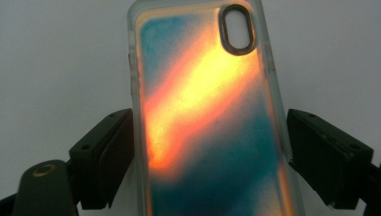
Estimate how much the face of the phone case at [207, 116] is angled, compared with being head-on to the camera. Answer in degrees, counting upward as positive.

7

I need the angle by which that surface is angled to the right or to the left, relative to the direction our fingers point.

To the left by 3 degrees

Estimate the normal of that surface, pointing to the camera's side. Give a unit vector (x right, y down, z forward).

[-0.04, -0.16, -0.99]

